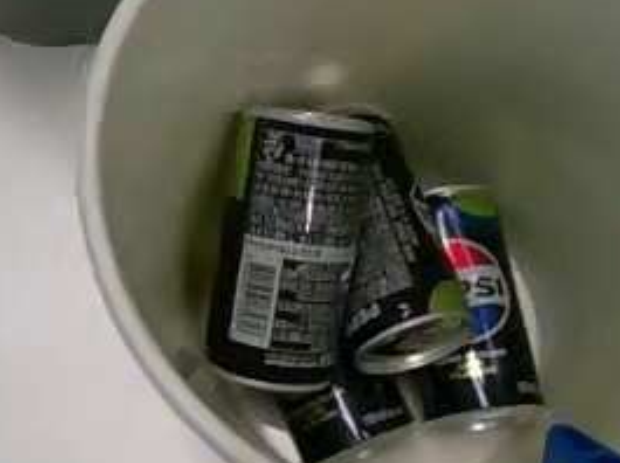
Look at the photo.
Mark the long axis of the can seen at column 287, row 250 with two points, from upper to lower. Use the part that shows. column 306, row 111 and column 268, row 390
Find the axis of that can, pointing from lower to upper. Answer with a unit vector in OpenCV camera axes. [0.13, -0.98, -0.14]
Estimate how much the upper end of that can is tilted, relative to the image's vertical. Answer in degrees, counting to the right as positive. 8
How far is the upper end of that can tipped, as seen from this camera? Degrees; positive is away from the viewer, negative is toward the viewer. -9
